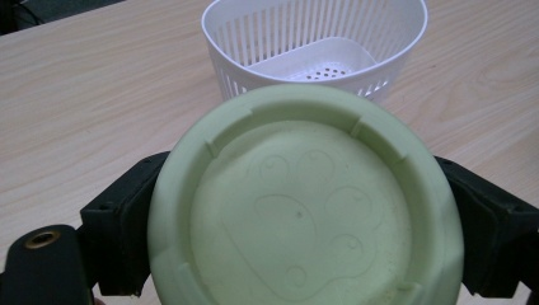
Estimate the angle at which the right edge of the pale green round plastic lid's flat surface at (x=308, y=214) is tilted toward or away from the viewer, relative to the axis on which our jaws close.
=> 0 deg
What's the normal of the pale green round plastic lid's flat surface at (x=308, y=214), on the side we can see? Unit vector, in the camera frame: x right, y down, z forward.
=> x=-0.01, y=-0.30, z=-0.95
